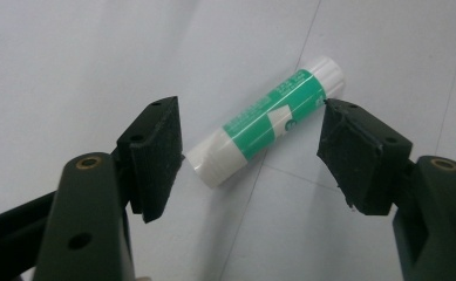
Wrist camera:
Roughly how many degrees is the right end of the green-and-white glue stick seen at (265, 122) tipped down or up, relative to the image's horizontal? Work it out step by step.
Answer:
Ends: right (339, 66); left (197, 173)
Result: 37° up.
